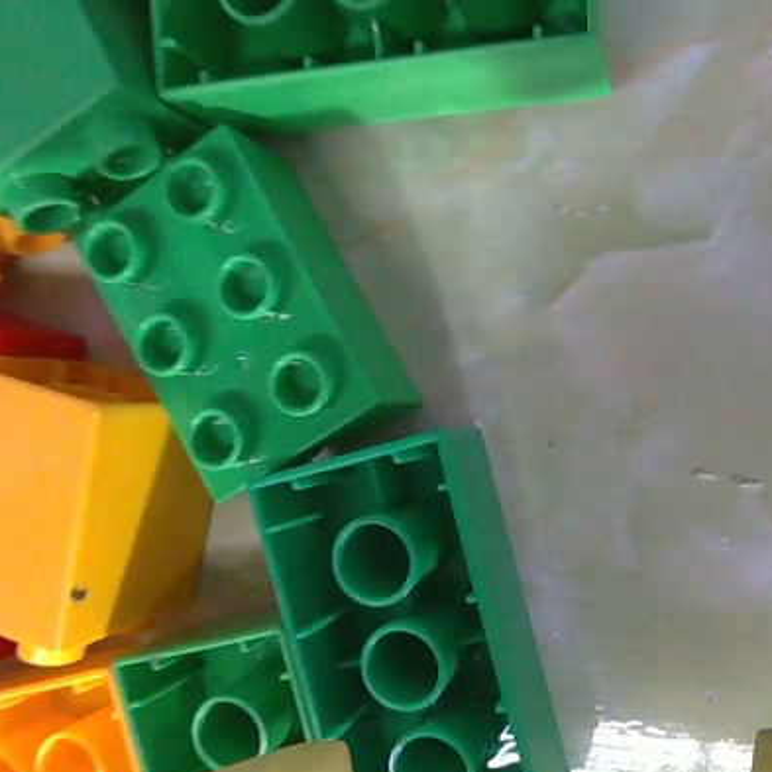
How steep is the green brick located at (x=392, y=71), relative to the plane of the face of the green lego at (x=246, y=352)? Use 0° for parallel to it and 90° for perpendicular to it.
4 deg
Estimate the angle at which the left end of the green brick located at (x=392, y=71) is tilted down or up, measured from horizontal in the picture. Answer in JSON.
{"direction": "down", "degrees": 3}
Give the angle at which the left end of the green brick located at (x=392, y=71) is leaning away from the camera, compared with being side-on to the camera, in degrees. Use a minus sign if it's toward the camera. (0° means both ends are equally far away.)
18
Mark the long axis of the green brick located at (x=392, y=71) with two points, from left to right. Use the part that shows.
(x=160, y=84) and (x=610, y=61)
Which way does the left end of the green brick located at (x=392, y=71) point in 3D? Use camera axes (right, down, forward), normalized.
x=-0.95, y=0.00, z=0.32
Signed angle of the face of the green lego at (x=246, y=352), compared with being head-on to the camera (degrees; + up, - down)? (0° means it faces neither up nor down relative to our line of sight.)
3
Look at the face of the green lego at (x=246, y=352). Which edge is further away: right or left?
the left edge
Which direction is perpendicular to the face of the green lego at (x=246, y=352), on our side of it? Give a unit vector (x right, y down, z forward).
x=-0.38, y=-0.02, z=-0.92
